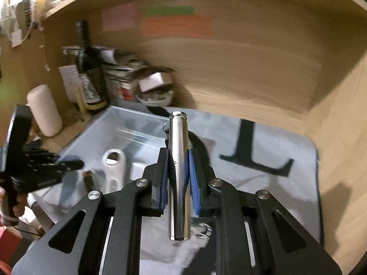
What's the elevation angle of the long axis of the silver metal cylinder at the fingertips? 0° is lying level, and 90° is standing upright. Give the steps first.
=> Ends: upper (178,111); lower (178,240)
Axis, lower to upper (right, down, forward): x=-0.02, y=-0.90, z=0.44
Up: x=0.01, y=-0.71, z=-0.70
Result: 19°
